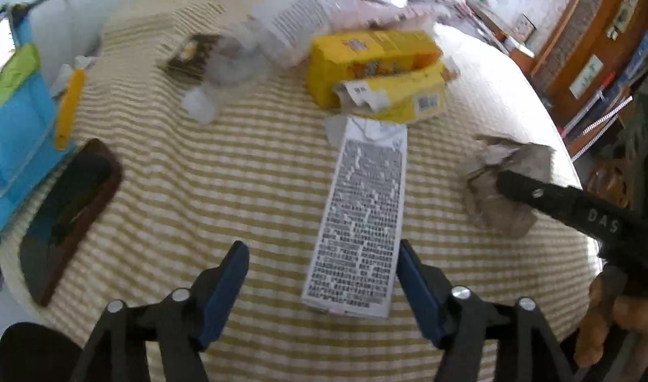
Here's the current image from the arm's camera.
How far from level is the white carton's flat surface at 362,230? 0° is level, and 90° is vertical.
9°

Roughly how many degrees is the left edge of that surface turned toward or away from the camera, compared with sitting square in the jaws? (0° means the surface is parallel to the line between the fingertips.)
2° away

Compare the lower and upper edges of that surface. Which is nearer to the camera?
Lower

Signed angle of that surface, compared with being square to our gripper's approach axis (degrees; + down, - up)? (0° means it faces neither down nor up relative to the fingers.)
-43

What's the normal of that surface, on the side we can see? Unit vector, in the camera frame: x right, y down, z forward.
[-0.02, -0.42, -0.91]

